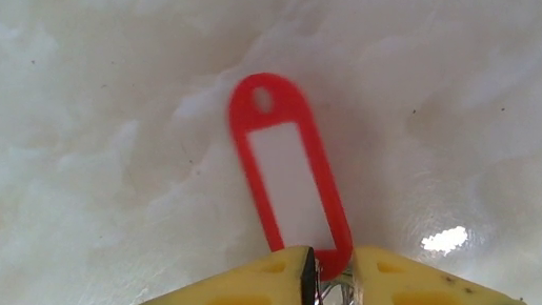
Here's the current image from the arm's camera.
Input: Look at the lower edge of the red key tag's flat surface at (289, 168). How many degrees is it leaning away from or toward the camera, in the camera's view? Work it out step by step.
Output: Normal (right, down, forward): (-0.10, 0.21, -0.97)
Result: 15 degrees away
